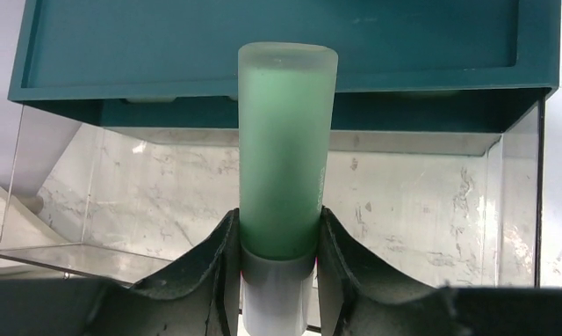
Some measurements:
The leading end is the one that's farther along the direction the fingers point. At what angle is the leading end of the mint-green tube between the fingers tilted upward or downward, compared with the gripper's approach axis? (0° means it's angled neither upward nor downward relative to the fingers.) Up by 66°
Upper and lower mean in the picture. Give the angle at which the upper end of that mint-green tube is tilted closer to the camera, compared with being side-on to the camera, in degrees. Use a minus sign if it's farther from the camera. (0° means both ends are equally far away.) 25
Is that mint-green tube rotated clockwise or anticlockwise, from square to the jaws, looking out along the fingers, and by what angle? Clockwise by 6°
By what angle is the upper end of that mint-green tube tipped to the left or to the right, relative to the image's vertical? Right by 6°
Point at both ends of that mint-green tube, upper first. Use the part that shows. (293, 43) and (272, 259)
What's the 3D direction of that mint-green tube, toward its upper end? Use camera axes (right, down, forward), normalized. [0.09, -0.90, -0.43]
